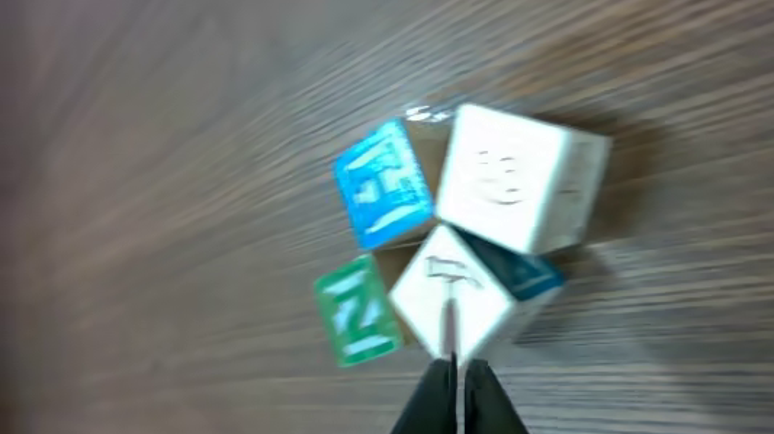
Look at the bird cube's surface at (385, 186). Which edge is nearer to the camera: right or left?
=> right
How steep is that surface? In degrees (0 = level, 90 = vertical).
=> 1 degree
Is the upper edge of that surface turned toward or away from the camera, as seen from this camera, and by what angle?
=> 3 degrees toward
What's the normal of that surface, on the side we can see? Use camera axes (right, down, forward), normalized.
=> [-0.69, 0.08, -0.72]
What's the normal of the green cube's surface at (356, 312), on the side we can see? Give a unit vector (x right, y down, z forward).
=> [-0.69, 0.08, -0.72]
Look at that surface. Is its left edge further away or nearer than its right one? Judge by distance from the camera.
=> further away
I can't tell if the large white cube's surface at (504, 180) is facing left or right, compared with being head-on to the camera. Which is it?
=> left
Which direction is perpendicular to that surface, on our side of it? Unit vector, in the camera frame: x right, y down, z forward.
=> [-0.69, 0.07, -0.72]
